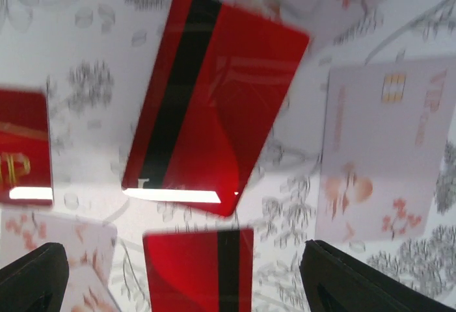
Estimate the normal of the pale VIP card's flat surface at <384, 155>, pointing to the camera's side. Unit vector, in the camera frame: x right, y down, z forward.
x=0.18, y=0.32, z=-0.93
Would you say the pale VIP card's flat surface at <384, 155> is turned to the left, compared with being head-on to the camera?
no
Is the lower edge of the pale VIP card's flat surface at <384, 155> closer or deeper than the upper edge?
deeper
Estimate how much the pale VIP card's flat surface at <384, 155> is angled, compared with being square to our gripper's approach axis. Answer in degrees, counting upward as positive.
6
